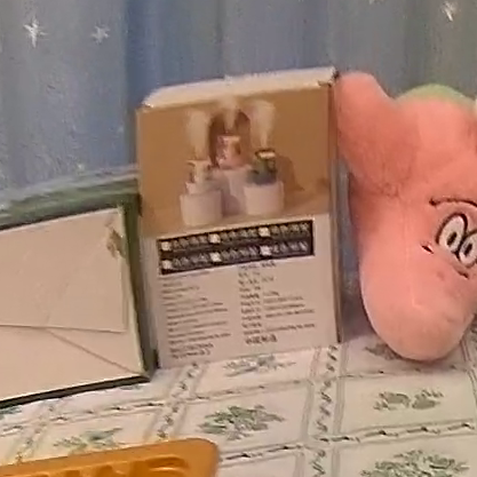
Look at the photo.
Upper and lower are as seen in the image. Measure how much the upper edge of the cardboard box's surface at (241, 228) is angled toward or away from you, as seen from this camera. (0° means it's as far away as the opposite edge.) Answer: 12 deg toward me.
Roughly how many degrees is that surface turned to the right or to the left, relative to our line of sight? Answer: 8 deg to the left.
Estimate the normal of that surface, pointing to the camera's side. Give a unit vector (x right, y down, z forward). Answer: (-0.14, 0.21, -0.97)
